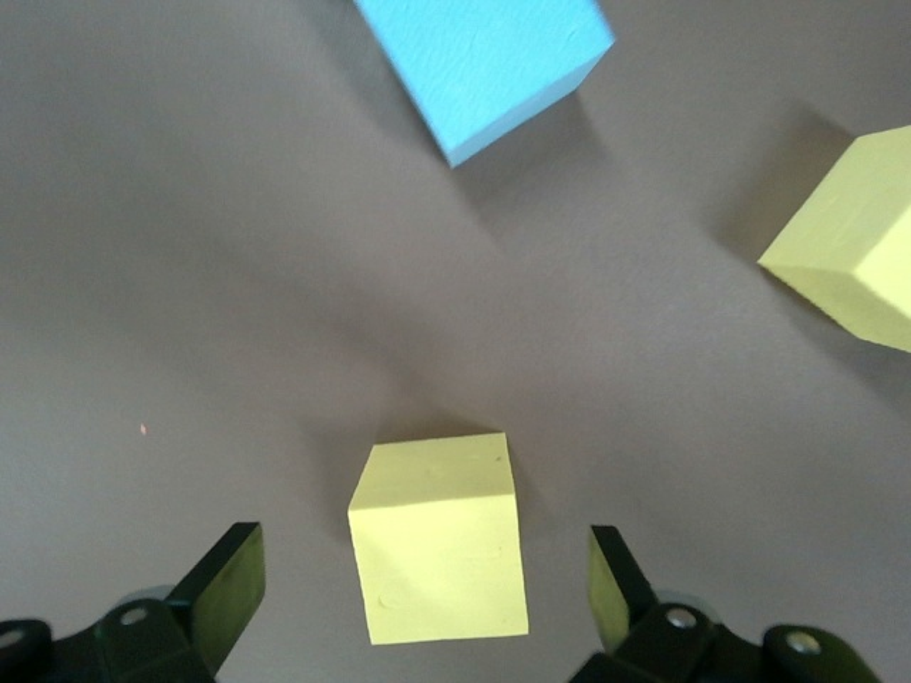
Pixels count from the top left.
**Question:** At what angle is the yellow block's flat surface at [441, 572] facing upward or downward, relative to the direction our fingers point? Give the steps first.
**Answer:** Normal (right, down, forward): (-0.02, 0.20, -0.98)
Fingers: (0.01, -0.08, 1.00)
Result: 7 degrees downward

